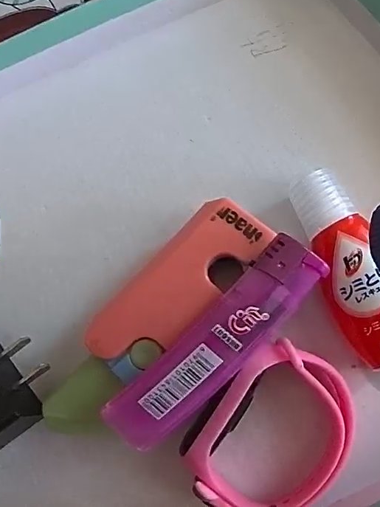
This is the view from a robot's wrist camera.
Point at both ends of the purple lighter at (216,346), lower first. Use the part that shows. (121,437) and (303,245)
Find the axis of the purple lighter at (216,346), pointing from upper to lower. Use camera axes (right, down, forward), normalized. (-0.67, 0.74, -0.09)
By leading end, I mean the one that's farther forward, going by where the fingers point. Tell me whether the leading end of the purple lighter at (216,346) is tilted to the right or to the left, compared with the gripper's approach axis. right
